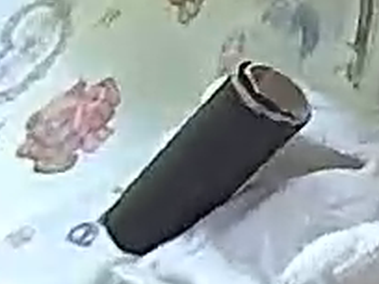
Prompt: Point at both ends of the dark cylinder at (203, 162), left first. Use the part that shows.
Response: (116, 248) and (293, 78)

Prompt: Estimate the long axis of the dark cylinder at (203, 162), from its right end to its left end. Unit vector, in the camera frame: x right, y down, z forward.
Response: x=-0.56, y=0.55, z=0.61

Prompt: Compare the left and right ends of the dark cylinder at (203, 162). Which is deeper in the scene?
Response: left

